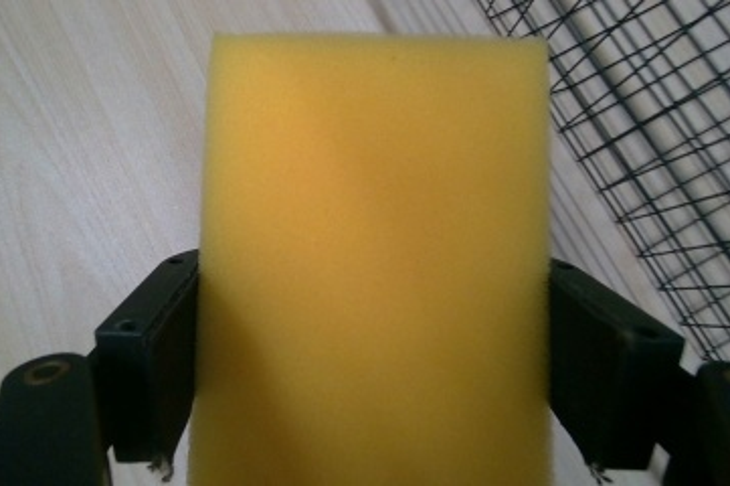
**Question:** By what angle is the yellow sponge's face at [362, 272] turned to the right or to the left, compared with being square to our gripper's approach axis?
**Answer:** 0 deg.

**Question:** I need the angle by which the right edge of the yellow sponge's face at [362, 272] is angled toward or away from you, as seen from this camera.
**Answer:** Away by 6 deg.

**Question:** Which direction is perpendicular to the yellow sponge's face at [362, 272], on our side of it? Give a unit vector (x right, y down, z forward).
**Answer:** x=0.11, y=-0.04, z=-0.99

